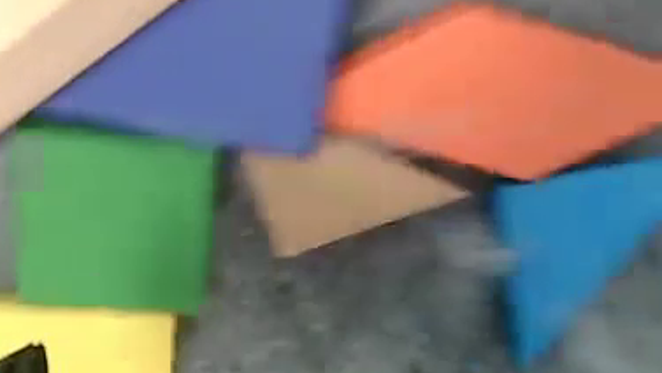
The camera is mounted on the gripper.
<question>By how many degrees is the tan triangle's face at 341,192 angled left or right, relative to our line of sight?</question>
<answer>16° right</answer>
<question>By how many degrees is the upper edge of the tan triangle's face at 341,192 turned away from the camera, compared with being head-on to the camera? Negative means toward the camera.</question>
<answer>-20</answer>
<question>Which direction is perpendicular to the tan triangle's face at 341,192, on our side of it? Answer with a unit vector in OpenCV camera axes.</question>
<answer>x=0.25, y=0.32, z=-0.91</answer>
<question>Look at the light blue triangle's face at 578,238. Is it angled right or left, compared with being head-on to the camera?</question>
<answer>right</answer>
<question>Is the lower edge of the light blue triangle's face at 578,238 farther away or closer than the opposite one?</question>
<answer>farther away</answer>
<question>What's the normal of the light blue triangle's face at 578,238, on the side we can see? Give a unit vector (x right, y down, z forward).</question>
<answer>x=0.23, y=0.41, z=-0.88</answer>
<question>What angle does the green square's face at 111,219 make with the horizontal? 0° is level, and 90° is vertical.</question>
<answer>2°</answer>
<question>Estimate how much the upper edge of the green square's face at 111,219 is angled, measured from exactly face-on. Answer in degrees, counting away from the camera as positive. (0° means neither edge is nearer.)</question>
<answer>-21</answer>
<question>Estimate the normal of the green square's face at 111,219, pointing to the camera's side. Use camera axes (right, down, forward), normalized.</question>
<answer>x=0.28, y=0.32, z=-0.90</answer>
